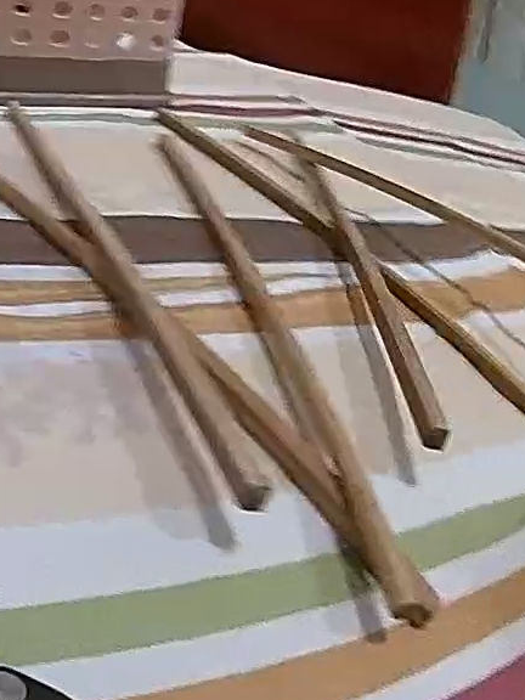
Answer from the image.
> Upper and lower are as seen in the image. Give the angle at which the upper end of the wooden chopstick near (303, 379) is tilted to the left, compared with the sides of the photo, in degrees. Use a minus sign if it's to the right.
26
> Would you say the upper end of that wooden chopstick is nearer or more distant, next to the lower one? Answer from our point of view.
more distant
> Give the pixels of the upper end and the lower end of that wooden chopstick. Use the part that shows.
(162, 140) and (407, 633)
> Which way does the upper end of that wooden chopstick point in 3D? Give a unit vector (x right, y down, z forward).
[-0.31, -0.60, 0.74]
